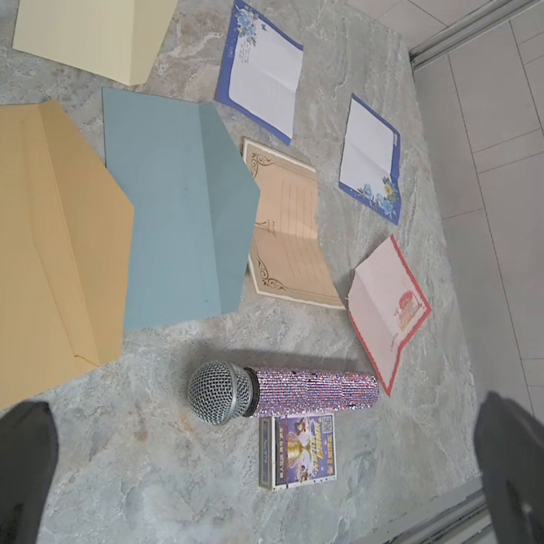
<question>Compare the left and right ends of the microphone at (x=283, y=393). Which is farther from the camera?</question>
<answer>the right end</answer>
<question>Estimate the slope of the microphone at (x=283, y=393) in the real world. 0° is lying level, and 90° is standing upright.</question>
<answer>2°</answer>
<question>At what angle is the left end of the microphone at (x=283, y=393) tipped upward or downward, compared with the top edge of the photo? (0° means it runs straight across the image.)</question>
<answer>0°</answer>
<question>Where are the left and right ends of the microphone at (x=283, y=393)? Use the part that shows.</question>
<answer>(x=188, y=393) and (x=378, y=393)</answer>
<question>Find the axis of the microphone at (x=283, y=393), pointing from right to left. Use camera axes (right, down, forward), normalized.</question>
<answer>x=-0.76, y=-0.14, z=-0.64</answer>
